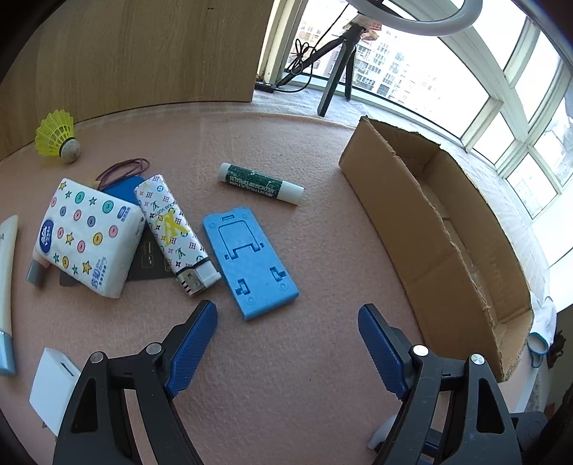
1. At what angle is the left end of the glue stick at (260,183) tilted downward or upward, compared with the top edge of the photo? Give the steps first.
Ends: left (218,170); right (301,197)
Result: Up by 18°.
